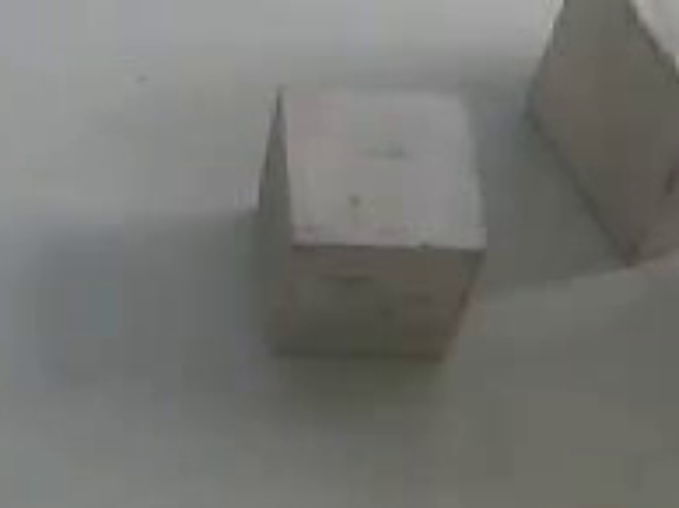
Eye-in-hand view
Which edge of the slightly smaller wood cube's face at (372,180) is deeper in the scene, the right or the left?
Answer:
The right edge
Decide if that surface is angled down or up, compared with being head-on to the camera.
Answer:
Up
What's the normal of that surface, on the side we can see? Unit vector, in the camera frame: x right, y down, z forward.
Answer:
[0.16, -0.59, -0.79]
